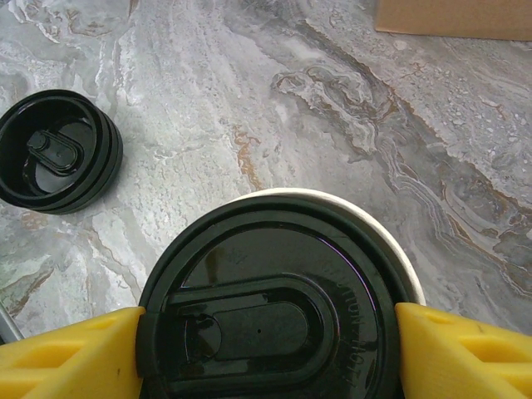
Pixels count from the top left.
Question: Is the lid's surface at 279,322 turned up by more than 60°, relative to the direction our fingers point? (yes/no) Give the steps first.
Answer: Normal (right, down, forward): [-0.13, -0.32, -0.94]
Fingers: [0.00, -0.43, 0.91]
Result: no

